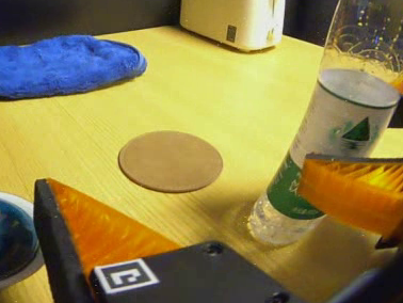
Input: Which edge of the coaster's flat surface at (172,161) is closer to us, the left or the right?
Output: The left edge
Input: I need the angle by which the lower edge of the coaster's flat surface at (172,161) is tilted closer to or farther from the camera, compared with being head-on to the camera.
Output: Closer to the camera by 50°
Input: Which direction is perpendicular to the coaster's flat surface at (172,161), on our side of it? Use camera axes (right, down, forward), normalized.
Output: x=0.21, y=-0.77, z=-0.60
